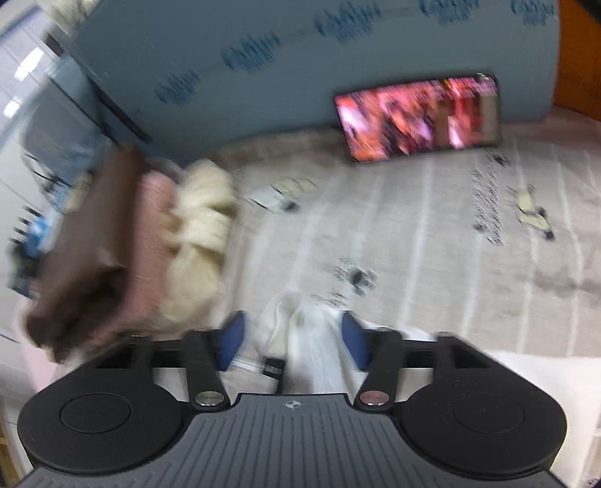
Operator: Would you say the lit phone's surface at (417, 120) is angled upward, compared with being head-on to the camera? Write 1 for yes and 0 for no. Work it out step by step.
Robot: Normal (right, down, forward): (-0.21, 0.63, -0.75)
Result: 0
